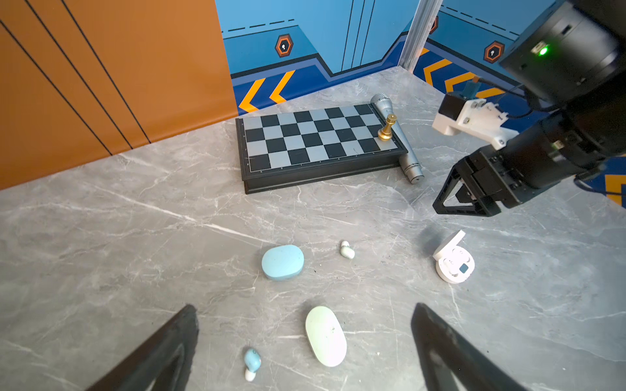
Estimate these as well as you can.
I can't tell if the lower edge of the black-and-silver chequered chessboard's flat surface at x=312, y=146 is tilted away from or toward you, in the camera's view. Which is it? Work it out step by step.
Normal (right, down, forward): [0.08, -0.58, -0.81]
Result: Toward me.
